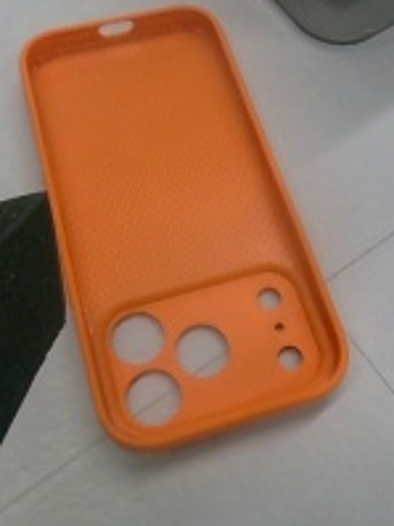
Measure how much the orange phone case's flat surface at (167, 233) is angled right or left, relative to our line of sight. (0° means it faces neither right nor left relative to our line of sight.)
4 degrees left

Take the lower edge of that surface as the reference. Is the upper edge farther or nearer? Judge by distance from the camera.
Farther

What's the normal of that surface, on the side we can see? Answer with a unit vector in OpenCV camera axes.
(-0.01, -0.37, -0.93)

